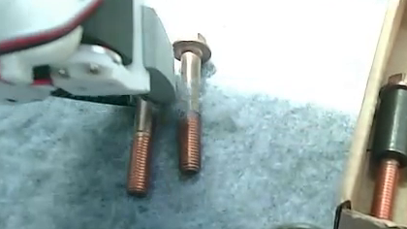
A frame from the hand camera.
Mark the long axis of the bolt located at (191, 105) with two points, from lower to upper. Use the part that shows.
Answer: (189, 173) and (193, 33)
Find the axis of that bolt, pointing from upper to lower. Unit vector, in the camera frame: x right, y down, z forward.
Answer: (-0.04, 0.88, -0.47)
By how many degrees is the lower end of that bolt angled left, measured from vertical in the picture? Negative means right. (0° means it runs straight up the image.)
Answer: 2
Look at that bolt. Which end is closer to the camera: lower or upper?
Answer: lower
